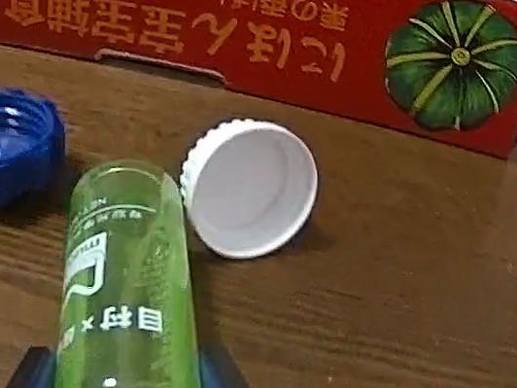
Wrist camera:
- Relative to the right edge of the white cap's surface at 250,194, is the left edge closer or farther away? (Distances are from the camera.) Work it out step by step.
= Normal (right, down, forward): x=0.36, y=0.24, z=-0.90
Result: Closer.
